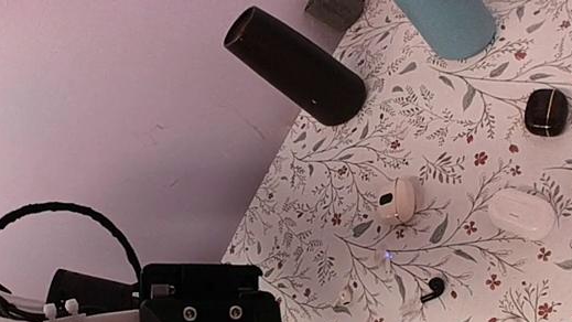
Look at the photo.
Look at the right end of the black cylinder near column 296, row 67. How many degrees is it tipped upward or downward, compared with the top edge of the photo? Down by 36°
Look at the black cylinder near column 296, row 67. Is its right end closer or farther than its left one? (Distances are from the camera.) Farther
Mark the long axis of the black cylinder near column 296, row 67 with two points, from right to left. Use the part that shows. column 357, row 113 and column 233, row 23
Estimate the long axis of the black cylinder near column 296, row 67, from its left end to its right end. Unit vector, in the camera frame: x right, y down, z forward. (0.75, 0.46, 0.47)
